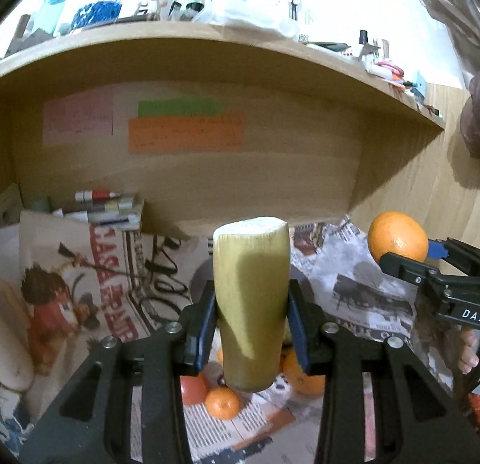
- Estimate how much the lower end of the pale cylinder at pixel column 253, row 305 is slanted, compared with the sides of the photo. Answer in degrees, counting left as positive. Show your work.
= Ends: lower column 254, row 391; upper column 252, row 217
Result: -1
